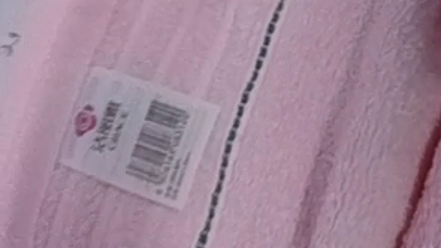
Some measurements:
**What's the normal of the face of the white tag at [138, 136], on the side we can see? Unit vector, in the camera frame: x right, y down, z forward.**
x=-0.32, y=-0.24, z=-0.92

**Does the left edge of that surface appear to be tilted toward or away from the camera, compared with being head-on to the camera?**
Away

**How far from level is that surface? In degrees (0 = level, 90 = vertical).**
1 degree

